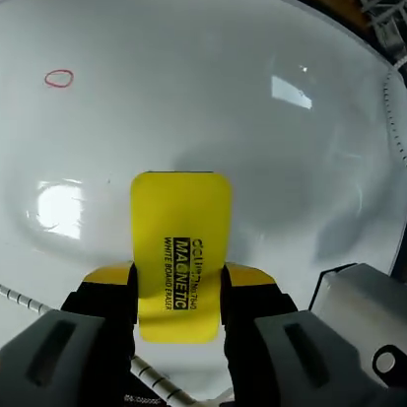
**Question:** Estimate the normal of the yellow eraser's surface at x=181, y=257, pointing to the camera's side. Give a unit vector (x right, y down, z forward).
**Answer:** x=0.11, y=0.15, z=-0.98

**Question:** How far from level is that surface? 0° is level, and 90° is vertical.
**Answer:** 3 degrees

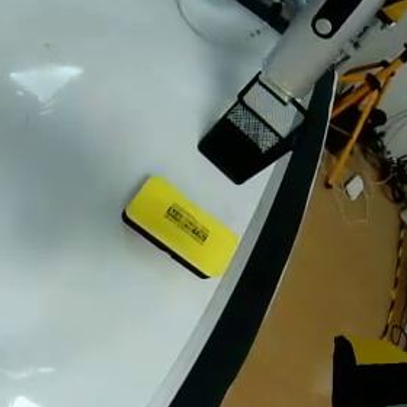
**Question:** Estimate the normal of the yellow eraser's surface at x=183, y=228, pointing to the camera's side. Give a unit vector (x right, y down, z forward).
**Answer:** x=0.44, y=-0.32, z=-0.84

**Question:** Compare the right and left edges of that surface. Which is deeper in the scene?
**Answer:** Right

